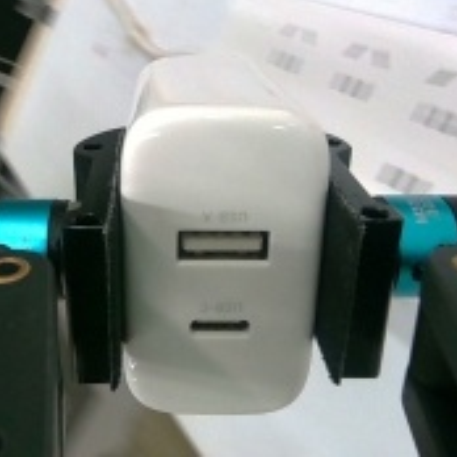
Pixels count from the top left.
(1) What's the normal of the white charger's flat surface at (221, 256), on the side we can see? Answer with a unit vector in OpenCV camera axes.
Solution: x=0.13, y=0.40, z=-0.91
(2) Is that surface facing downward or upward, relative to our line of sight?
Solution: Downward
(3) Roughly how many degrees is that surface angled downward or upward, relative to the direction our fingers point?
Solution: Upward by 3 deg
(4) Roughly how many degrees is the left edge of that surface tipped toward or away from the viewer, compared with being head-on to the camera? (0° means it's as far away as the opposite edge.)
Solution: Toward the viewer by 7 deg
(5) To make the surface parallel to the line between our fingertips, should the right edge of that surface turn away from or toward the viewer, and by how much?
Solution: Turn it away from the viewer by 1 deg
